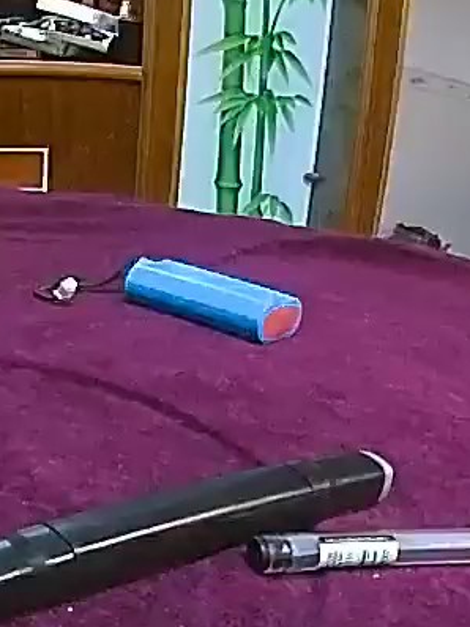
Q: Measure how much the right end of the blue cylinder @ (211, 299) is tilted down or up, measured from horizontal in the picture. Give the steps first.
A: Ends: right (299, 327); left (122, 275)
Result: 17° down.
